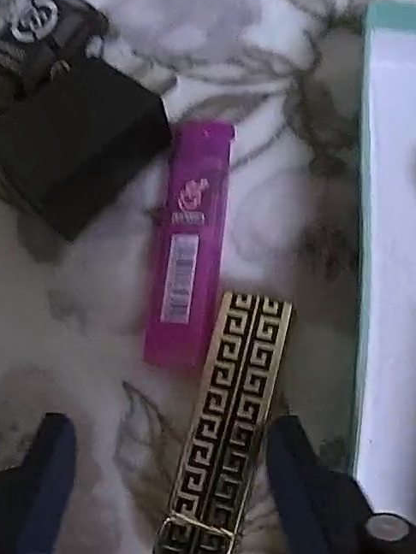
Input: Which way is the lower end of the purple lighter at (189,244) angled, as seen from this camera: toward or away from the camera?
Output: toward
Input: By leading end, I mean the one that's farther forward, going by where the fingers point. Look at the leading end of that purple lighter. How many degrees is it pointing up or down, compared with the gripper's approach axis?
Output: 60 deg up
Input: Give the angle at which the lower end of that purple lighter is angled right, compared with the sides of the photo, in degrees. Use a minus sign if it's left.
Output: -7
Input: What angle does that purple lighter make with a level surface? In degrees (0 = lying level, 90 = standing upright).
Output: 1 deg
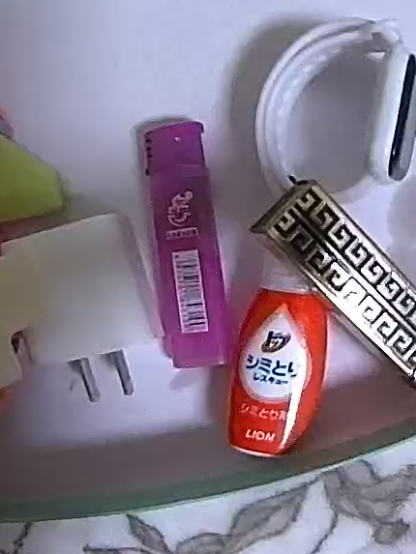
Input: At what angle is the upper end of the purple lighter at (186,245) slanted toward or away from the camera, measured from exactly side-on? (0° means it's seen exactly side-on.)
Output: 4 deg away
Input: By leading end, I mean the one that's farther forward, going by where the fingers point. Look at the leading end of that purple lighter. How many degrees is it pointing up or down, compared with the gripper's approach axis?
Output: 50 deg up
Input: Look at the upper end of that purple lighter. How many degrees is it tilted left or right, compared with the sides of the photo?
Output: 6 deg left
